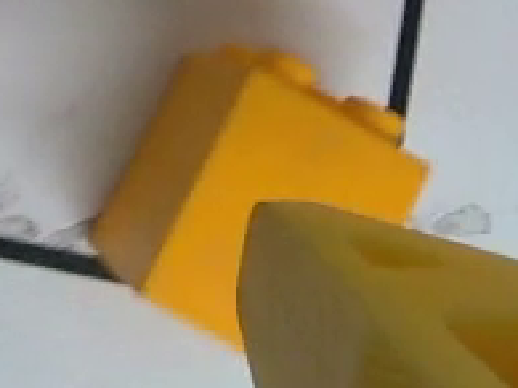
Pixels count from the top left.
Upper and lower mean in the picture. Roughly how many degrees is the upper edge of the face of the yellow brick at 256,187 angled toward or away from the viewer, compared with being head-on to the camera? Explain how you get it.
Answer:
Normal (right, down, forward): (0.35, 0.15, -0.92)
Result: Toward by 9 deg.
